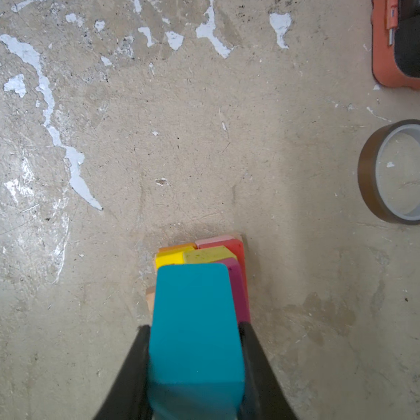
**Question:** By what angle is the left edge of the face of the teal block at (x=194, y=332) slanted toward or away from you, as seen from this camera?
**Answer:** 1° toward me.

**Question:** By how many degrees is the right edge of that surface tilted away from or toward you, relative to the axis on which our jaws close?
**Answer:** 1° toward me.

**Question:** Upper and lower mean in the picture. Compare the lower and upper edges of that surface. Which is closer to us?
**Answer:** The lower edge.

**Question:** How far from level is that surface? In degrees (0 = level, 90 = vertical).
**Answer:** 54°.

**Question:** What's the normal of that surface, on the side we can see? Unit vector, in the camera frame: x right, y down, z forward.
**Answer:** [0.05, -0.77, -0.63]

